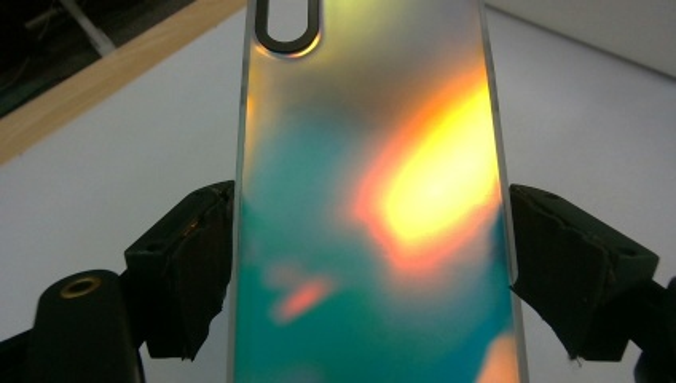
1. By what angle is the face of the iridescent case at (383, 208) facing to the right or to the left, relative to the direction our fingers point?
0 degrees.
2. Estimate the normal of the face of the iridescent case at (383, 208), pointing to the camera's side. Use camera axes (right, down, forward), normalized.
(-0.01, -0.17, -0.99)
